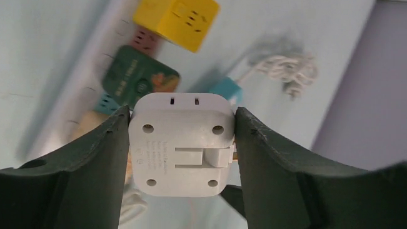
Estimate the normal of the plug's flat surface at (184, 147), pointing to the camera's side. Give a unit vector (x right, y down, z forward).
x=0.08, y=0.58, z=-0.81
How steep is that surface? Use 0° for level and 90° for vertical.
33 deg
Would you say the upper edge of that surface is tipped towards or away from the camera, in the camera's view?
towards the camera
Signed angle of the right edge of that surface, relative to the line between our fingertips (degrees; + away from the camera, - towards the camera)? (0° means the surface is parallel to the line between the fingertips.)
2
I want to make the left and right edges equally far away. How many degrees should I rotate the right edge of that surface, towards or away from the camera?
turn it towards the camera by 1 deg
